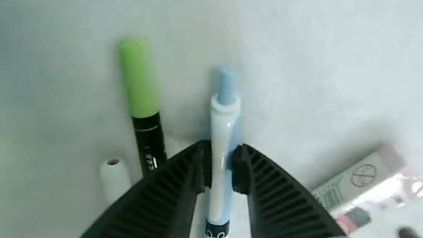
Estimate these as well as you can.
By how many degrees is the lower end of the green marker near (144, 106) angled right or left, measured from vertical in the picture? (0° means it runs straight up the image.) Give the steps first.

Ends: lower (155, 173); upper (133, 38)
Result: 9° right.

